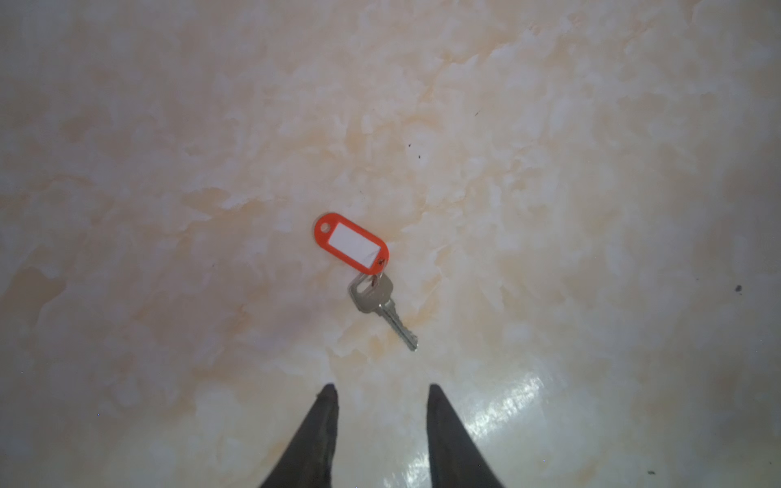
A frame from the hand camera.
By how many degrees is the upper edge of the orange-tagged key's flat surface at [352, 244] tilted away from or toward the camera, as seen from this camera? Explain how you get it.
Normal (right, down, forward): x=0.04, y=-0.11, z=-0.99
Result: Away by 6 deg
